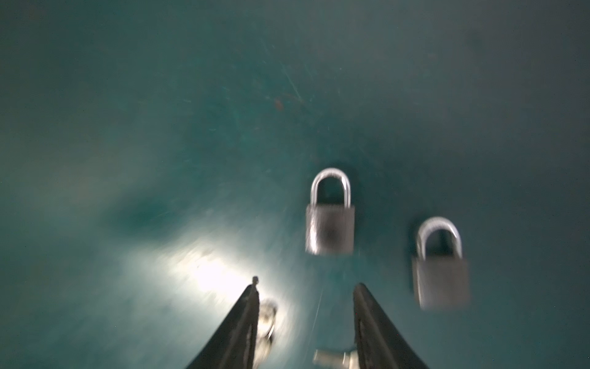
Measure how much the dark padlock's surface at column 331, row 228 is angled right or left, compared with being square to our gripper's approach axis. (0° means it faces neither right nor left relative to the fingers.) 4 degrees left
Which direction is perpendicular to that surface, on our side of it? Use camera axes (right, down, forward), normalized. [-0.10, 0.04, -0.99]
